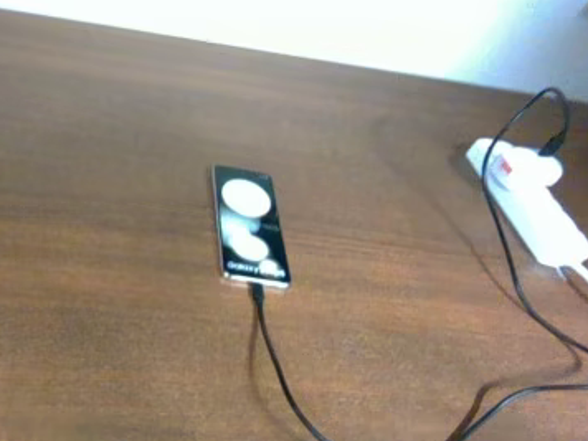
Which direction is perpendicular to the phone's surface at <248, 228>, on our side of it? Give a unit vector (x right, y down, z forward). x=0.42, y=-0.67, z=-0.61
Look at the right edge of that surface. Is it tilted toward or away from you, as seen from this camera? Away.
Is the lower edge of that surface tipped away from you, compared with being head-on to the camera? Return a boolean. False
